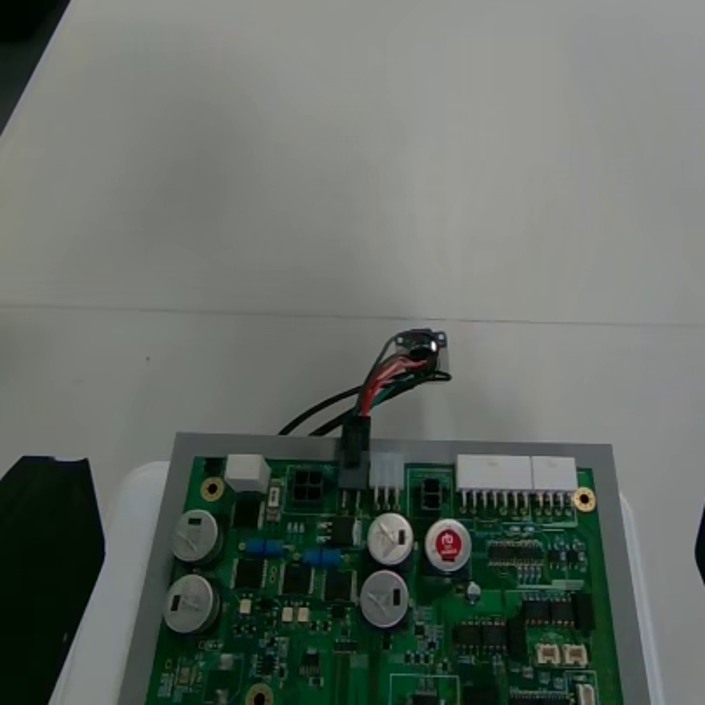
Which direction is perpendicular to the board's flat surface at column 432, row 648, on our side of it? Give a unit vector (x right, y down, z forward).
(-0.08, -0.32, -0.94)
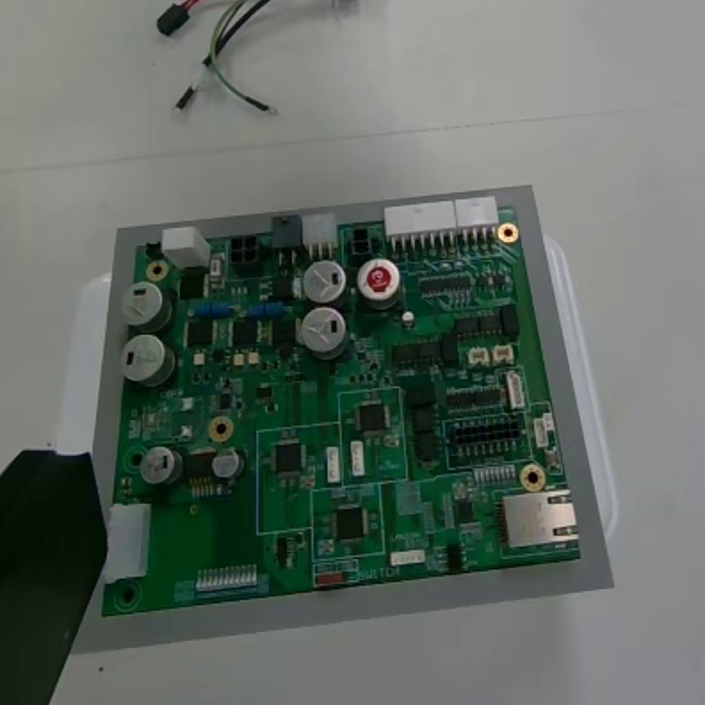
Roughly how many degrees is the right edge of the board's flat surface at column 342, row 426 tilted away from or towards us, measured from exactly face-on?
8 deg towards
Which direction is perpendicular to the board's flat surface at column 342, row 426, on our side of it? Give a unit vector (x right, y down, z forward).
(-0.12, -0.20, -0.97)
